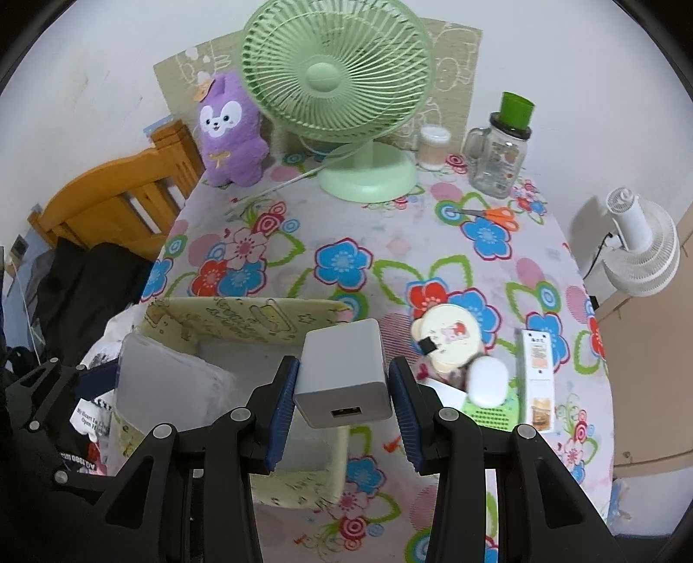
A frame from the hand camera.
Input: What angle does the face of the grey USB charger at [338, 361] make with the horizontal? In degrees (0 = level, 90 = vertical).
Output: 31°
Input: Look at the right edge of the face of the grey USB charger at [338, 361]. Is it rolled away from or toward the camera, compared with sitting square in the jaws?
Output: Toward
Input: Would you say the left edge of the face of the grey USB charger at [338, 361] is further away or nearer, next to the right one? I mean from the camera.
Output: Further away
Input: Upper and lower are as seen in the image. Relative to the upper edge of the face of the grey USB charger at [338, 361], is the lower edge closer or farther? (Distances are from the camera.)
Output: Closer
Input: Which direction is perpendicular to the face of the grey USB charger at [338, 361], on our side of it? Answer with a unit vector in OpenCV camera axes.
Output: (-0.17, -0.87, -0.46)
